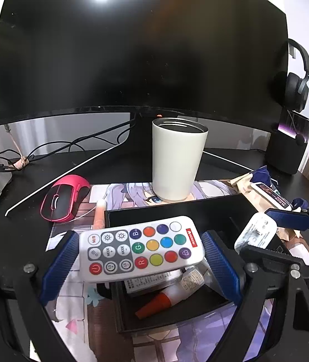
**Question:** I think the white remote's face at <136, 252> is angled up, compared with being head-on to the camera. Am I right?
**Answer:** yes

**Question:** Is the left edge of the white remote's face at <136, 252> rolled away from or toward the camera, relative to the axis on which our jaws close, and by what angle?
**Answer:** 0 degrees

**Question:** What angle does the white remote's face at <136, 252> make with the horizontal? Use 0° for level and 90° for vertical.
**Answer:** 11 degrees

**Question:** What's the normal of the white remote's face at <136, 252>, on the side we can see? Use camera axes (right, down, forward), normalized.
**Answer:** (0.07, -0.71, -0.70)

